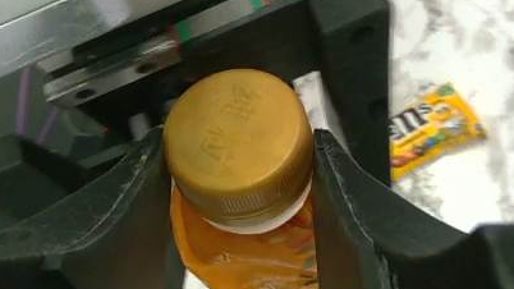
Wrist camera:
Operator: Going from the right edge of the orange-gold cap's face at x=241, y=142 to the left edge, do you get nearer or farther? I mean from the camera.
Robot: Farther
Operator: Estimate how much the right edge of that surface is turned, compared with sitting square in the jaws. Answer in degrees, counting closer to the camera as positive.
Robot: 7
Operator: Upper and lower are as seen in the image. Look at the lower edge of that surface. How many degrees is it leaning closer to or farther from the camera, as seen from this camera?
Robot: 26 deg closer to the camera
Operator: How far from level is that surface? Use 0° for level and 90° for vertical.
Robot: 7 deg
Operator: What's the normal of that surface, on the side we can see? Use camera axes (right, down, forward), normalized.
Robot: (-0.14, -0.42, -0.90)
